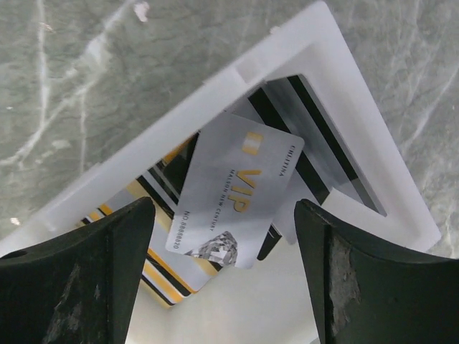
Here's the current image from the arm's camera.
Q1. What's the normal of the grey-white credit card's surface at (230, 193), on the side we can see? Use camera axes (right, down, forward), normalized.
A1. x=0.08, y=0.27, z=-0.96

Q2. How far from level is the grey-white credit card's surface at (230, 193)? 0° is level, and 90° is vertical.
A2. 6 degrees

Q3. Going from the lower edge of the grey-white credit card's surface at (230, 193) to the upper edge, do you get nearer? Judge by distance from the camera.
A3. yes

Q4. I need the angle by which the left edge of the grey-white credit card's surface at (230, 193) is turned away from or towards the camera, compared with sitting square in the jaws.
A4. towards by 6 degrees

